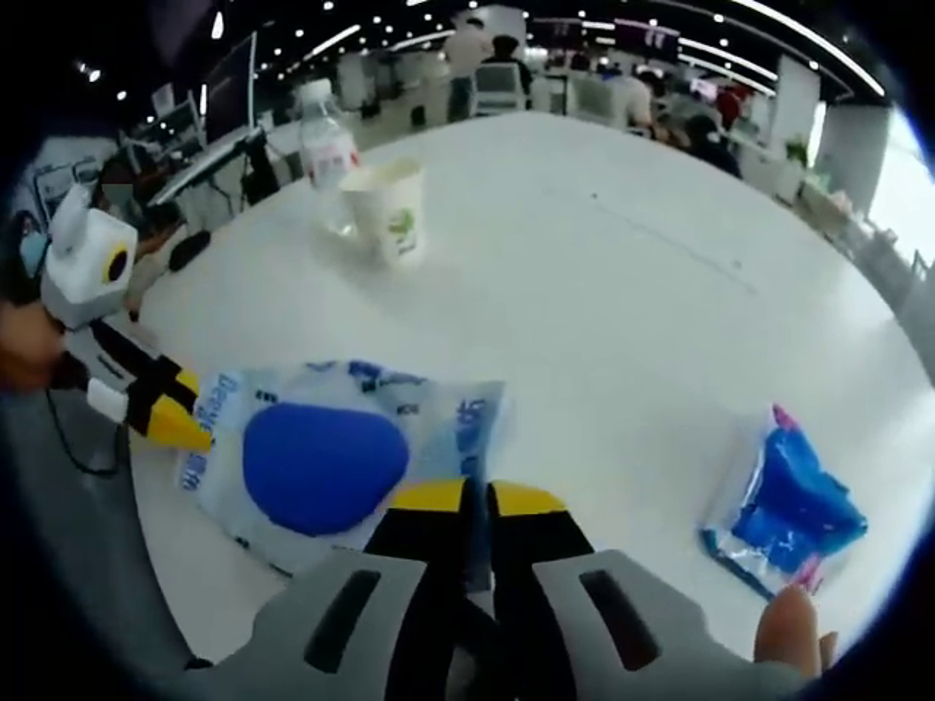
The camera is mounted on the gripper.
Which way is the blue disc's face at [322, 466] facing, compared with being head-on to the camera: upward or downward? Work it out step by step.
Normal (right, down, forward): (-0.09, -0.66, -0.75)
Result: upward

